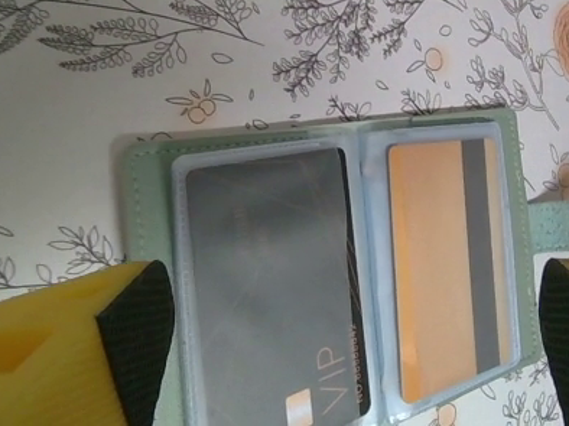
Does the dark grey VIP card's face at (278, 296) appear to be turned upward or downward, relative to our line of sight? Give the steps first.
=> Normal (right, down, forward): [0.47, 0.10, -0.87]
Result: Downward.
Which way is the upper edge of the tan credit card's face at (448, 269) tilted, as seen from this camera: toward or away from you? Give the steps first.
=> Normal (right, down, forward): [0.47, 0.10, -0.88]
Result: Toward me.
